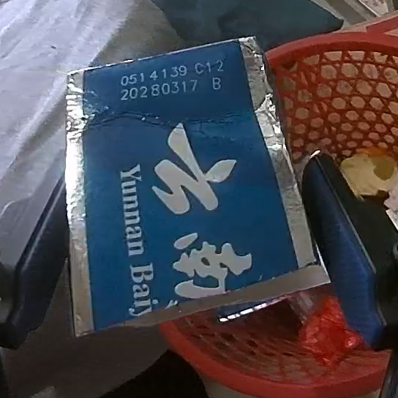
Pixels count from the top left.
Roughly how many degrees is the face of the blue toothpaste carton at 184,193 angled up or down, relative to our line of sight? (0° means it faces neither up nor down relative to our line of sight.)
23° up
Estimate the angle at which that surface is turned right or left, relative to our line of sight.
3° left
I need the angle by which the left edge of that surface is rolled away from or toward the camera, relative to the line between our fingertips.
3° away
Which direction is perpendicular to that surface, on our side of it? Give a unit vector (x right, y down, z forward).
(-0.03, -0.37, -0.93)
